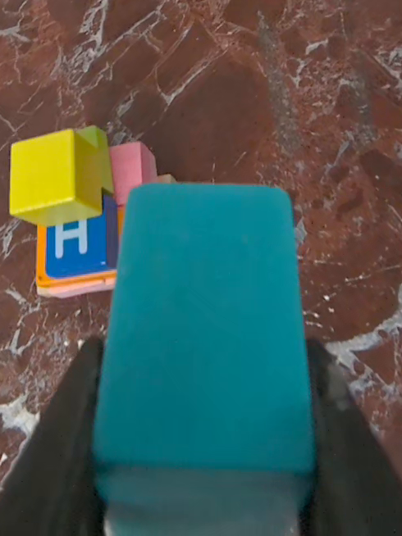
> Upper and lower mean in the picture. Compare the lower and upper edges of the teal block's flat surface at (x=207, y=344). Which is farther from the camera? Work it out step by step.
Normal (right, down, forward): [0.02, -0.48, -0.88]
Result: the upper edge
